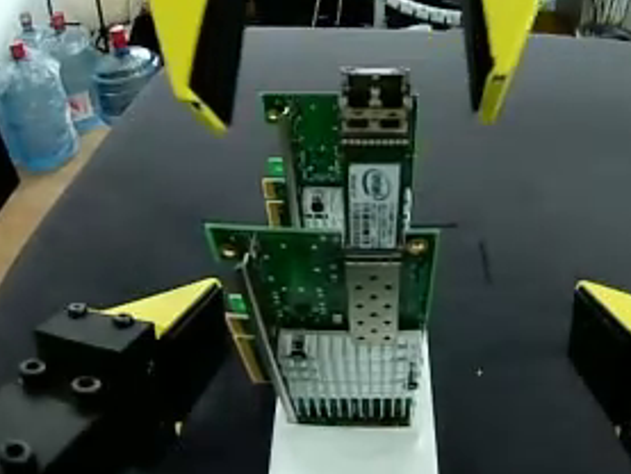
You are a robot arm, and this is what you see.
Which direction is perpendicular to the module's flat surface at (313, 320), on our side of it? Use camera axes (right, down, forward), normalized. (-0.10, 0.66, -0.74)
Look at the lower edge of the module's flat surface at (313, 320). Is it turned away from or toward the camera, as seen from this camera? away
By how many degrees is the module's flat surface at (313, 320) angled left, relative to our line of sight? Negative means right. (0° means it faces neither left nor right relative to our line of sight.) 9
